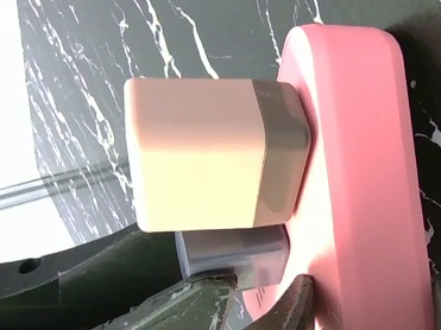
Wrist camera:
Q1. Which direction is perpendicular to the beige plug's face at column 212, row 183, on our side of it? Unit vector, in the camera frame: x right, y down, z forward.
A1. [0.10, 0.67, -0.74]

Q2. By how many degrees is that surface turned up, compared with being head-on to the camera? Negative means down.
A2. -44

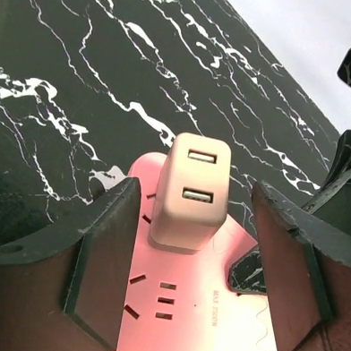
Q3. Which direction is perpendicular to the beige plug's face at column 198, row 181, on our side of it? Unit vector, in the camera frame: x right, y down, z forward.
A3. [0.17, -0.35, -0.92]

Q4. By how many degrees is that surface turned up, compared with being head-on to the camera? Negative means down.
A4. 20

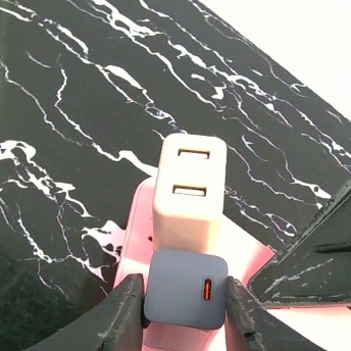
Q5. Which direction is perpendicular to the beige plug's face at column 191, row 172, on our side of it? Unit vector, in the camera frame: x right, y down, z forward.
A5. [0.03, -0.63, -0.78]

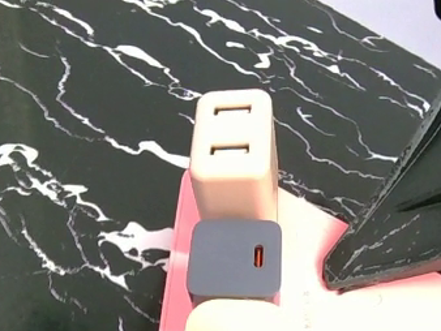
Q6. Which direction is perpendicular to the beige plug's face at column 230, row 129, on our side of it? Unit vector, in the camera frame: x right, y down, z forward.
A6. [-0.12, -0.69, -0.71]

